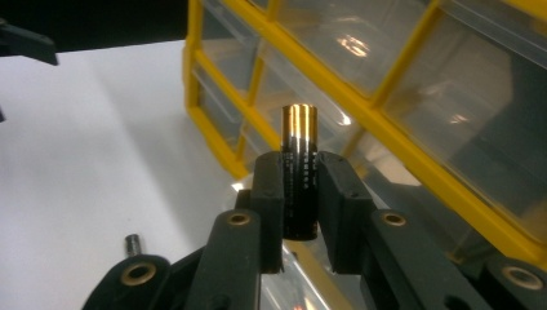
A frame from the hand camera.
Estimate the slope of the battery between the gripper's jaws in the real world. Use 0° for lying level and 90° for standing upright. 35 degrees.
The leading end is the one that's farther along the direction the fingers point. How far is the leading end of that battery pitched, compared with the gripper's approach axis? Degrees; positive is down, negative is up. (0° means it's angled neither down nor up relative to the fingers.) -68
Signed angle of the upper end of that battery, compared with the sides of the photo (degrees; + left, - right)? 1
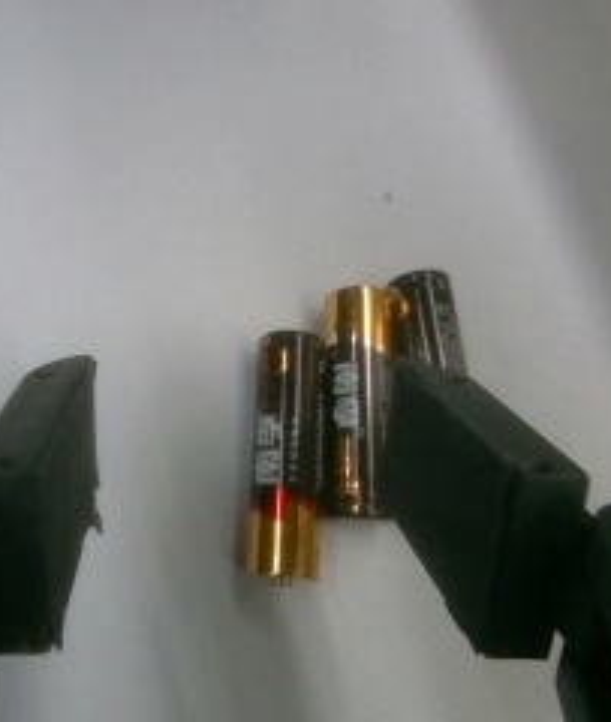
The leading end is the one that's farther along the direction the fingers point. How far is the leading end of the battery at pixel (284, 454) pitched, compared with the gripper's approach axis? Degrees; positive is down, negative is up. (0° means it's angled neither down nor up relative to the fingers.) -58
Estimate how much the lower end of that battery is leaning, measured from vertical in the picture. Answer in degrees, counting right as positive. -2
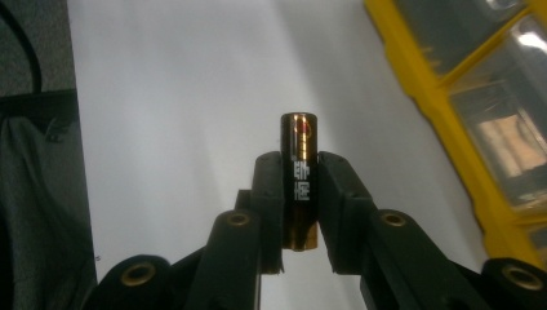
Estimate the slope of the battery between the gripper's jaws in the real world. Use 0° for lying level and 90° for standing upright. 27 degrees.
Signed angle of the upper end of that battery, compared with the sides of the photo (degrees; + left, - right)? 0
